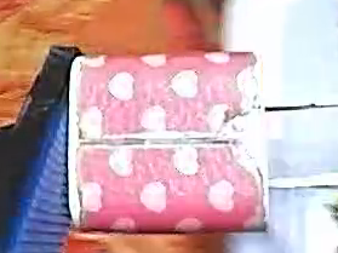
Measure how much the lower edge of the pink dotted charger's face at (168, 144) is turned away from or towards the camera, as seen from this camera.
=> towards by 9 degrees
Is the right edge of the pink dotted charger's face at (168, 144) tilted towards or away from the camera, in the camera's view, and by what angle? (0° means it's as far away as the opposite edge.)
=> towards by 5 degrees
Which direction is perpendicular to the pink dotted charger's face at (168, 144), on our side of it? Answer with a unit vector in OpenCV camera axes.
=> x=-0.09, y=-0.17, z=-0.98
